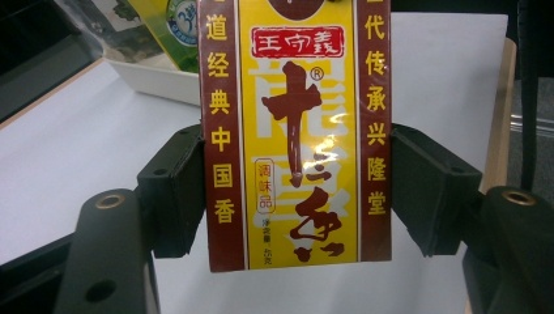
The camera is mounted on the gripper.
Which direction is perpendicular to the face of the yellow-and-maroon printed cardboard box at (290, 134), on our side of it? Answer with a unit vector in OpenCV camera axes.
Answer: (0.04, 0.04, -1.00)
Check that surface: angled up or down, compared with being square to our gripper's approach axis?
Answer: Up
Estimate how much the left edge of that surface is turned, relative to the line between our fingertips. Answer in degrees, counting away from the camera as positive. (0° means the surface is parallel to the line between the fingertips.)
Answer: -3
